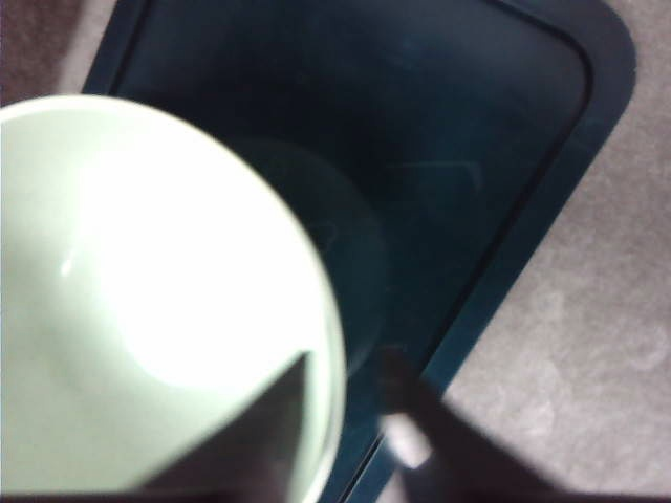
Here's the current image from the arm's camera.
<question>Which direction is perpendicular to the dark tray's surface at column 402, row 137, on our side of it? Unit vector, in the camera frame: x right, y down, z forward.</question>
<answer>[-0.20, 0.14, -0.97]</answer>
